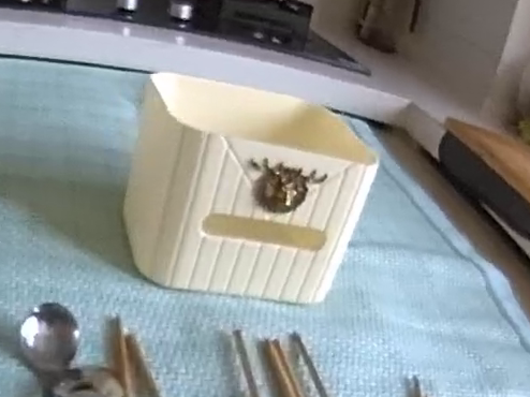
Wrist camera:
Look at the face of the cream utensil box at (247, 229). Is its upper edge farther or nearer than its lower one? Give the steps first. Normal (right, down, forward): x=0.28, y=0.48, z=-0.83
Result: nearer
